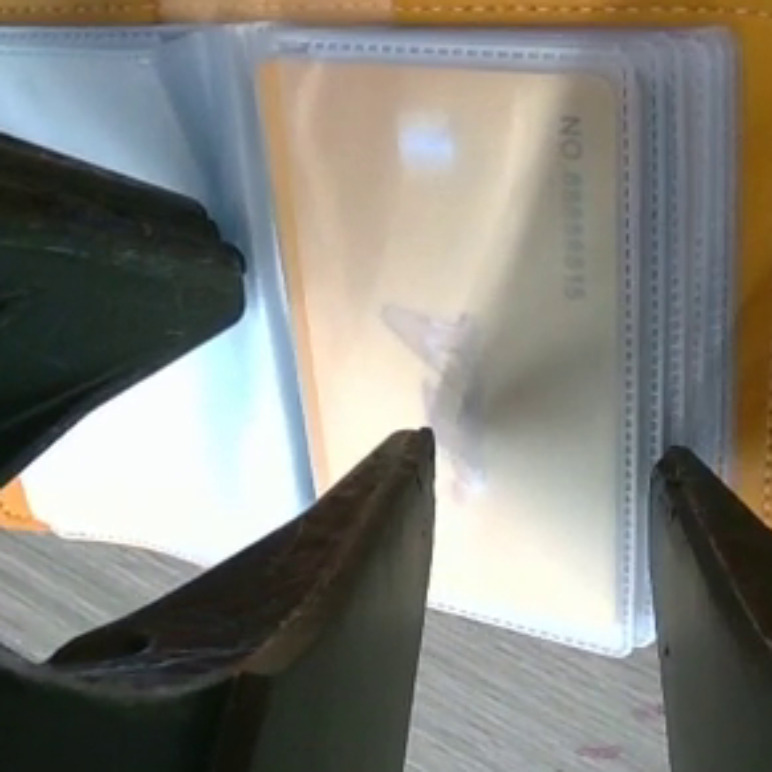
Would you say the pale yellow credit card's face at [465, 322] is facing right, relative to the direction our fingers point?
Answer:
no
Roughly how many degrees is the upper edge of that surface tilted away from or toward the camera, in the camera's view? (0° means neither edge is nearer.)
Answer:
25 degrees toward
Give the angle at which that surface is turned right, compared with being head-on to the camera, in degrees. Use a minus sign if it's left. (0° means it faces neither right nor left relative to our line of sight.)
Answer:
-27
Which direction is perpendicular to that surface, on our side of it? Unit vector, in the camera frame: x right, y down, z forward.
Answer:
(-0.47, 0.44, -0.76)
